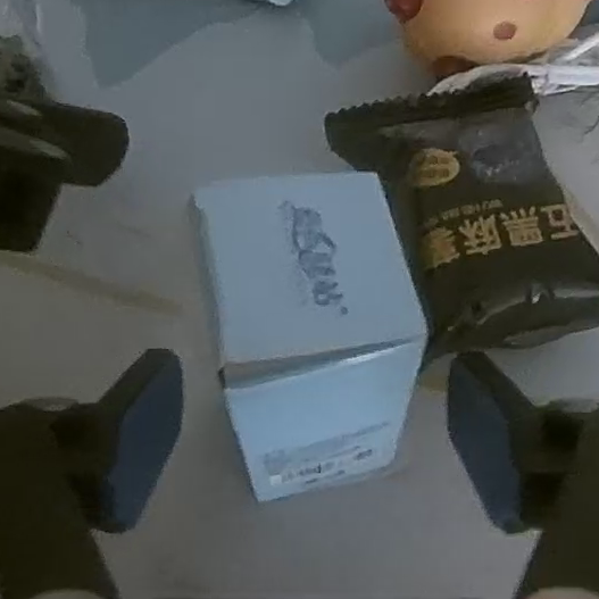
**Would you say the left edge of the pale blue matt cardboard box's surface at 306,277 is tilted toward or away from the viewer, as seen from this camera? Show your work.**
Normal (right, down, forward): [0.14, -0.43, -0.89]
Result: toward the viewer

